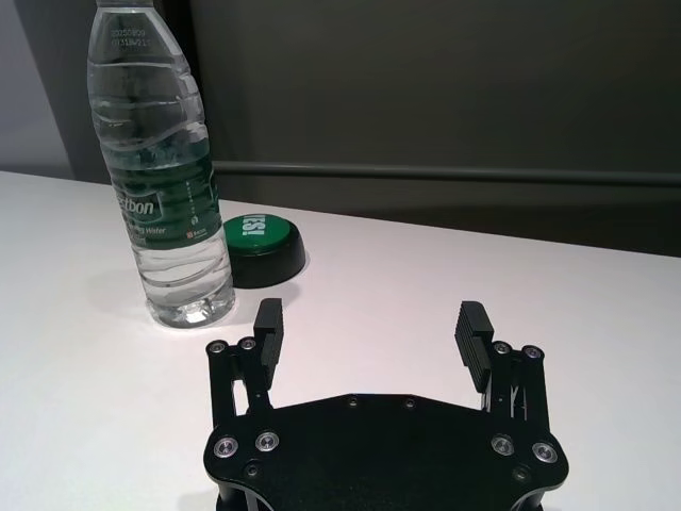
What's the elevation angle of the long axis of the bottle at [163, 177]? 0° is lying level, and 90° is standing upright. 87 degrees
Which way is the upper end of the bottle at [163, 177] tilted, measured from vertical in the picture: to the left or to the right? To the left
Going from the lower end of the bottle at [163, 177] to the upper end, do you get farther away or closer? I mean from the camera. Closer
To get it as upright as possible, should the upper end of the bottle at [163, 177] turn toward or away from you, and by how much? Turn it toward me by 2 degrees
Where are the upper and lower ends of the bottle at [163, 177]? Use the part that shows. [125, 0] and [194, 327]
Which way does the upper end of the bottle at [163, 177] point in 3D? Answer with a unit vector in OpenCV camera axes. (0.00, -0.88, -0.47)
